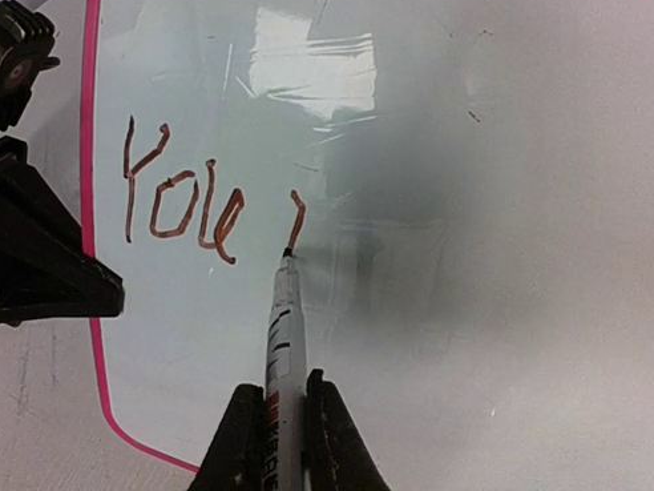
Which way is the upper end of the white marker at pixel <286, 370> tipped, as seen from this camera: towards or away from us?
Away.
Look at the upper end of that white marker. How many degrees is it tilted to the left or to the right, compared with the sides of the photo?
0°.
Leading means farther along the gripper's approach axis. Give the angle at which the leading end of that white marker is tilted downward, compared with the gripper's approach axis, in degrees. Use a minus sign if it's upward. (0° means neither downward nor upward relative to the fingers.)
16
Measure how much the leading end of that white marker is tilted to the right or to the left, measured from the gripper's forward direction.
0°.
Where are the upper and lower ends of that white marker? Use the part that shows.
<286, 249> and <286, 490>
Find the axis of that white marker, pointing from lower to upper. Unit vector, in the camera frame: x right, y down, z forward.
x=-0.09, y=-0.33, z=0.94
